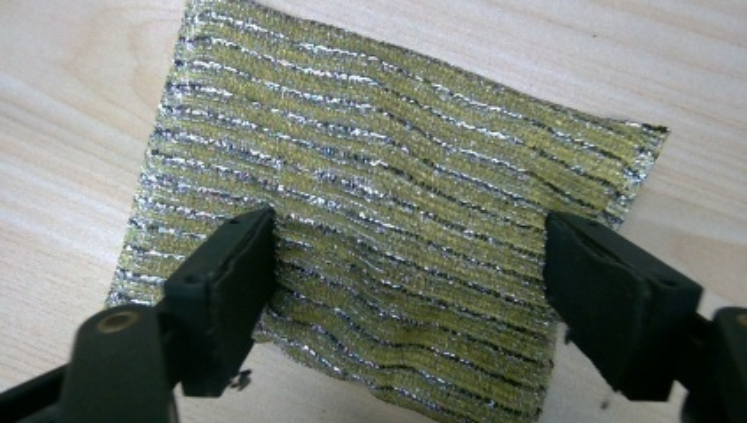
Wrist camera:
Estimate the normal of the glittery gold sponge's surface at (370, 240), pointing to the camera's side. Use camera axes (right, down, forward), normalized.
(-0.04, -0.03, -1.00)
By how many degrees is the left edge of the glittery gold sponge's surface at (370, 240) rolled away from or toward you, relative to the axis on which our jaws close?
away by 3 degrees
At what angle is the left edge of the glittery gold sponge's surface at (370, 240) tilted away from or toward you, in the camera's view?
away by 3 degrees
